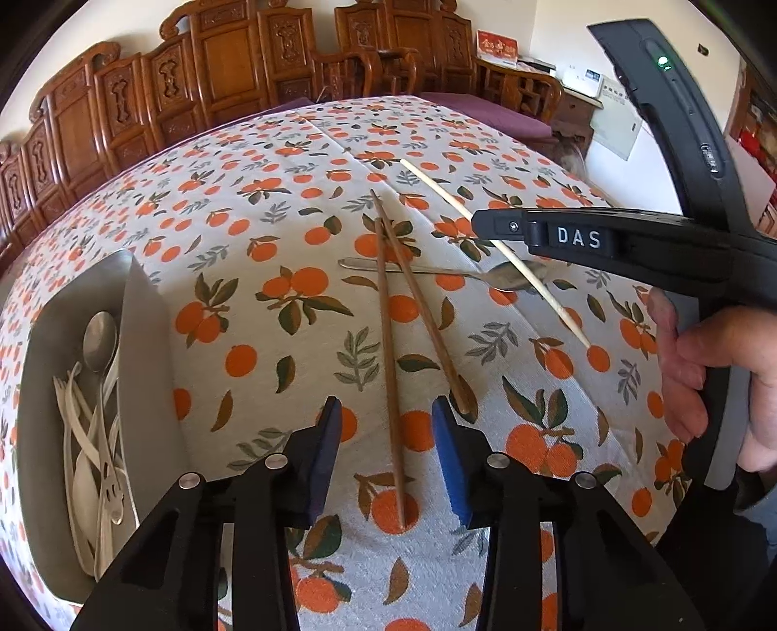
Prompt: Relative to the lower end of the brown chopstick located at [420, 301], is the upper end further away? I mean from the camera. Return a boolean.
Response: true

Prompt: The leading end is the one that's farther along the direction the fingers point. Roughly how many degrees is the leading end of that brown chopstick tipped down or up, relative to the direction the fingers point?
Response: 42° up

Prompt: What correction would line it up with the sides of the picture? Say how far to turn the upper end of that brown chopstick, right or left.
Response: turn it 23° right

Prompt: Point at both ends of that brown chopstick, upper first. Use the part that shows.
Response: [370, 189] and [466, 414]

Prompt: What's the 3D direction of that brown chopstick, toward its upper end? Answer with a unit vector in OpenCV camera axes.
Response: (-0.26, -0.78, 0.56)

